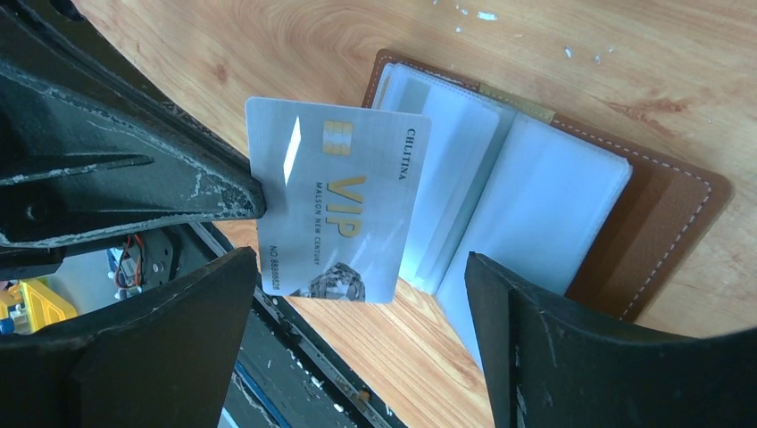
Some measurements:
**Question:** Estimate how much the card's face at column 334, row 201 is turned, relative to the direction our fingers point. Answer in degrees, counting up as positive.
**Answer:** 19

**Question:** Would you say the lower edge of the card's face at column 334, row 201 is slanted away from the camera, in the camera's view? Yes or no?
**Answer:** Yes

